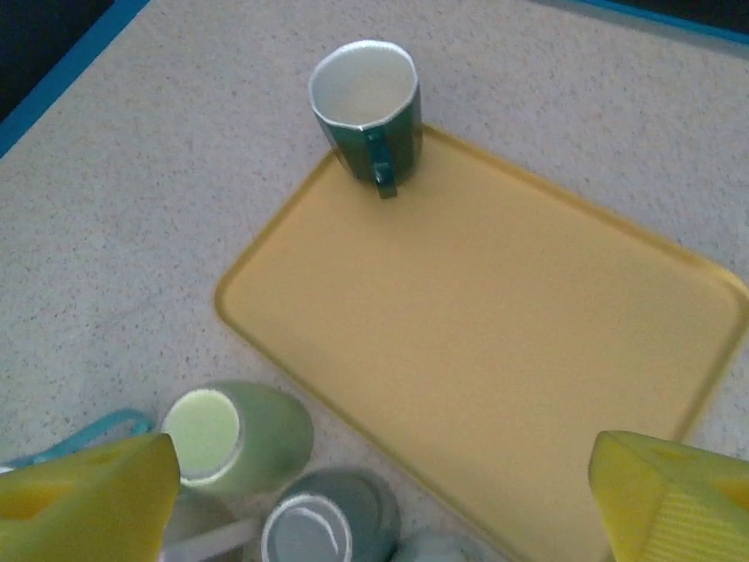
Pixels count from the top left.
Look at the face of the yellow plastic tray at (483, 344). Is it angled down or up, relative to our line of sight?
up

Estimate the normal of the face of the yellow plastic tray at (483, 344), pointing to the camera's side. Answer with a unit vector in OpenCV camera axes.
x=-0.18, y=-0.36, z=-0.92

